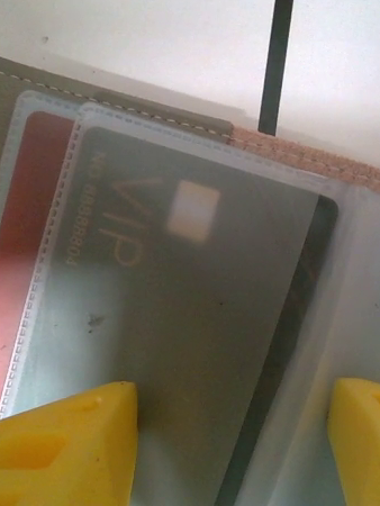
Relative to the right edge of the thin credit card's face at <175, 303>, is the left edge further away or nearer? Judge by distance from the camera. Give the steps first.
Normal (right, down, forward): [-0.18, 0.06, -0.98]
Result: further away

